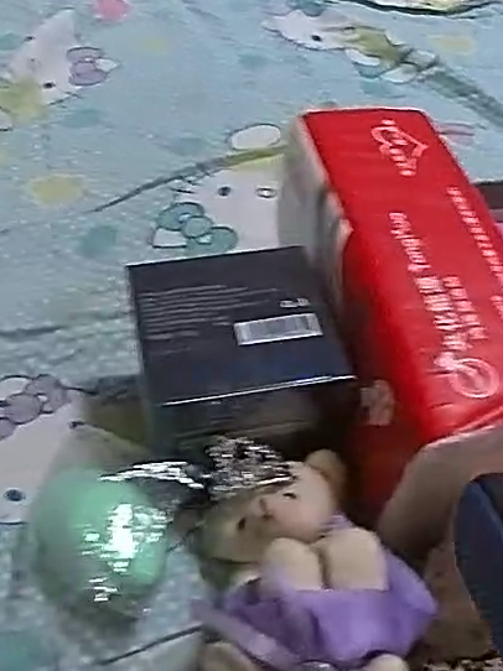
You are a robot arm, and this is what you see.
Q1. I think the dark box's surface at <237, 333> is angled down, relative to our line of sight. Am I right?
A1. No.

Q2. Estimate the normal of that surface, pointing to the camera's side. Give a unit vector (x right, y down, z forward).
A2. x=0.05, y=-0.65, z=-0.76

